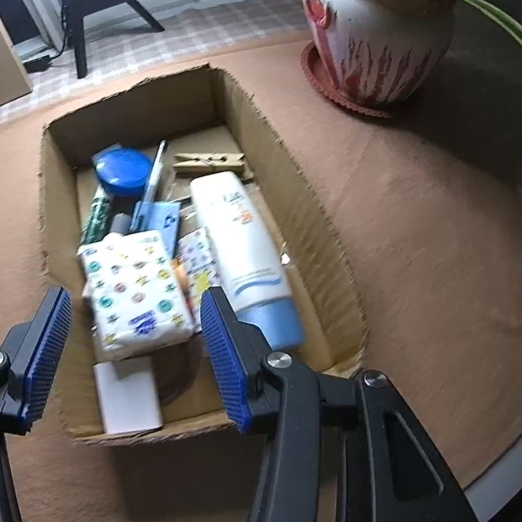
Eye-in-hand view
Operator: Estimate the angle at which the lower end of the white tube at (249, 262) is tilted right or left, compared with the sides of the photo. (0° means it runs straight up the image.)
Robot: right by 24 degrees
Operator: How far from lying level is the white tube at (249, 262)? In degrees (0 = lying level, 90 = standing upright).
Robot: 5 degrees
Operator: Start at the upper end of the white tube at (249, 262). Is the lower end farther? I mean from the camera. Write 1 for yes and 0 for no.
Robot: 0
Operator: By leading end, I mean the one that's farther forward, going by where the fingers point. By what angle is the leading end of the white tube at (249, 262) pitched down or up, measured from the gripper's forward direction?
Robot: up by 33 degrees
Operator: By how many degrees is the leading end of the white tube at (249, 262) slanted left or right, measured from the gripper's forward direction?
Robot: left by 13 degrees
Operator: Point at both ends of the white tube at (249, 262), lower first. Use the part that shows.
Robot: (287, 353) and (207, 172)
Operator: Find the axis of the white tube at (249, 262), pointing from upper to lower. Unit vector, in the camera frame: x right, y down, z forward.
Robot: (0.40, 0.82, -0.42)
